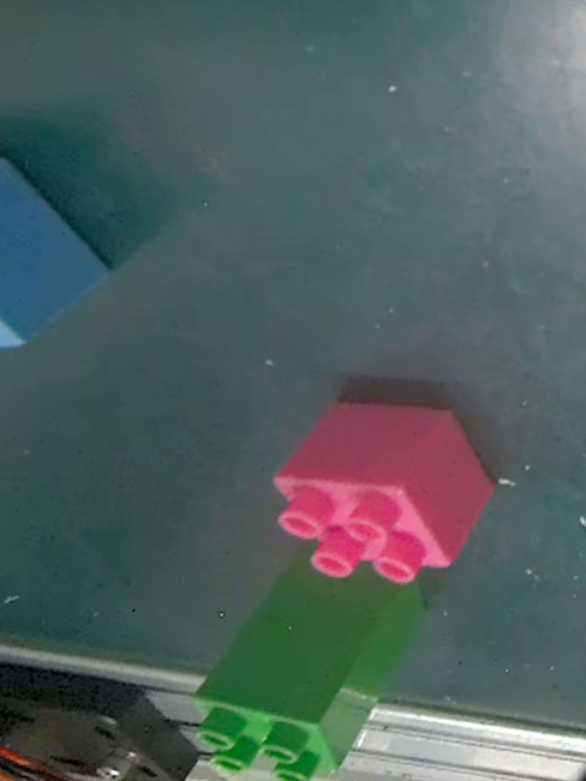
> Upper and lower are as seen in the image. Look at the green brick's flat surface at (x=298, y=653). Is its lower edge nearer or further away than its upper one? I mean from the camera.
nearer
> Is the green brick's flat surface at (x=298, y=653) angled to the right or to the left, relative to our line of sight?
left
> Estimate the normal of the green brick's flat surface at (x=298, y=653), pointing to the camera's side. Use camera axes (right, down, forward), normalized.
x=-0.22, y=-0.63, z=-0.74
